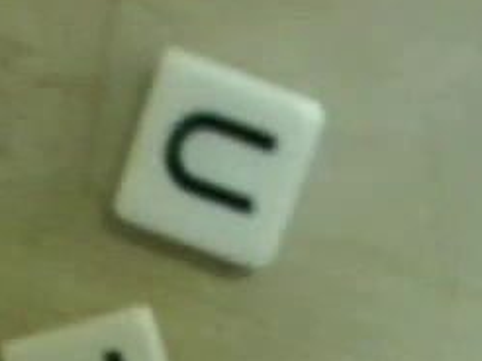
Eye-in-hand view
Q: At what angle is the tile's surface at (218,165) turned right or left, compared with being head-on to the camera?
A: Left by 1 degree.
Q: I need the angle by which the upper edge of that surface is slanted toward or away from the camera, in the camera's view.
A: Toward by 8 degrees.
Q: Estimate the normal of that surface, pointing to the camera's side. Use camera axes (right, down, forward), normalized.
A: [0.00, 0.14, -0.99]
